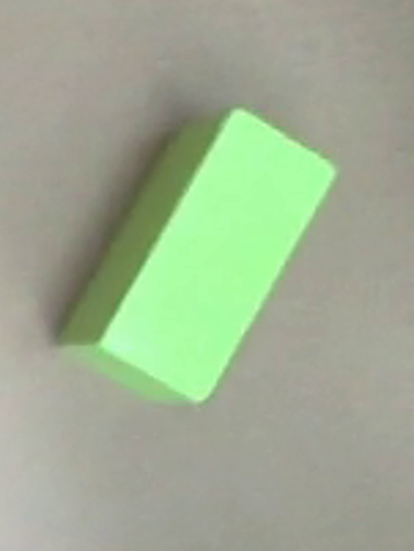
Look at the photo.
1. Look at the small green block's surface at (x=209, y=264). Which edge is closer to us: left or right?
the left edge
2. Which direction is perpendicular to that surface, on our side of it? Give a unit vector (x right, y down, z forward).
[0.46, -0.07, -0.88]
